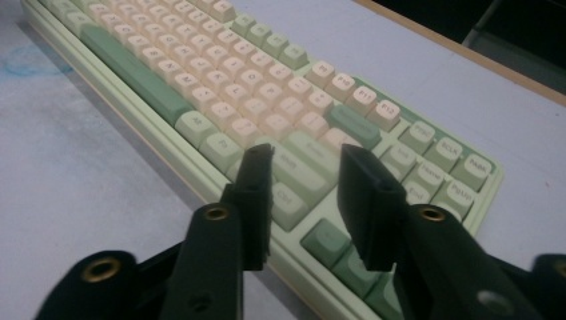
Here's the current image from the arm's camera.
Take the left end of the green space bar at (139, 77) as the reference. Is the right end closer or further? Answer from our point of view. closer
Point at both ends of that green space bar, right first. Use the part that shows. (184, 118) and (84, 27)
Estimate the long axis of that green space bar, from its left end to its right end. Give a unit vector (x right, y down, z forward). [0.73, 0.60, -0.34]
